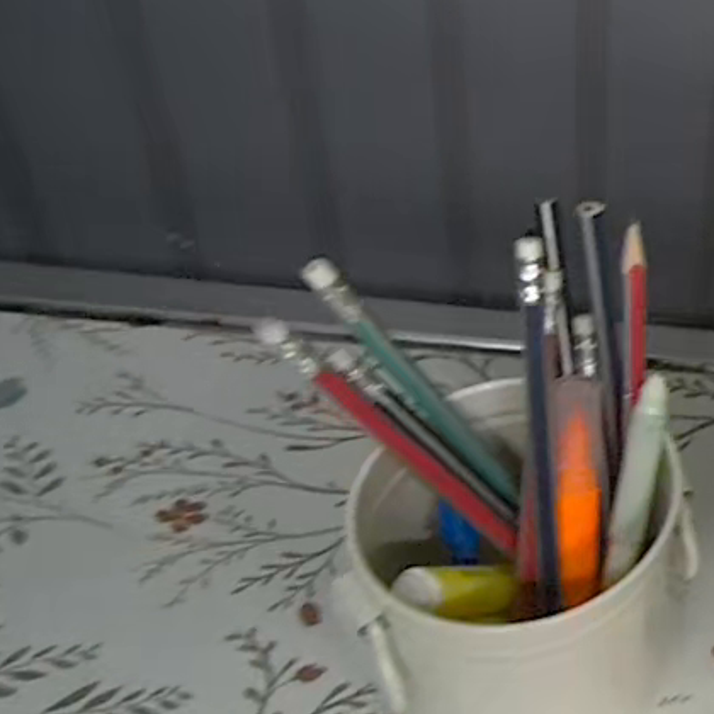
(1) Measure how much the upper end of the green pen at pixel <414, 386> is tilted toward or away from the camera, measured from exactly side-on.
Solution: Toward the camera by 28°
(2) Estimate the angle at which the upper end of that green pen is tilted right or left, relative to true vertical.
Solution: Left by 29°
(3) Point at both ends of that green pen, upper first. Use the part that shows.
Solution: <304, 263> and <517, 501>
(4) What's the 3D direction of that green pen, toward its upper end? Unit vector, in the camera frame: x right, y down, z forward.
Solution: (-0.57, -0.70, -0.43)
